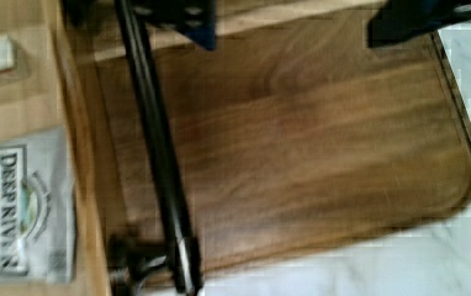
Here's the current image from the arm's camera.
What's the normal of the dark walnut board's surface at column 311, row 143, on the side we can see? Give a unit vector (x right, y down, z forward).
[0.05, -0.18, -0.98]

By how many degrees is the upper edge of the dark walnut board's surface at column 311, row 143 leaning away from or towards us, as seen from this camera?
Away from us by 11°

